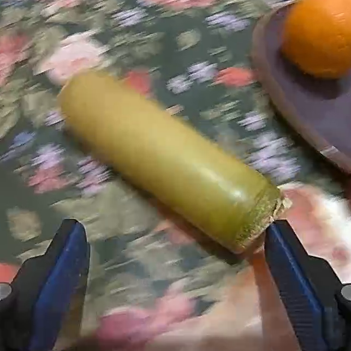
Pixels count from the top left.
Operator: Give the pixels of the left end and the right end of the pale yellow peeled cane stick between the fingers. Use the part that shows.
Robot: (x=66, y=84) and (x=268, y=233)
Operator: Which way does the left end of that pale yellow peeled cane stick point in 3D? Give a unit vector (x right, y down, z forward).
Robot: x=-0.76, y=-0.57, z=0.31
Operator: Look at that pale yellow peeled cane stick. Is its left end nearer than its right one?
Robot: no
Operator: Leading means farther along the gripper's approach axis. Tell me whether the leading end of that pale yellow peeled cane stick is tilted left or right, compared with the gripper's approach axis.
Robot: left
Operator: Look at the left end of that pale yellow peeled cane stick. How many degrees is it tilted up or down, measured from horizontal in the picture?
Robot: 36 deg up
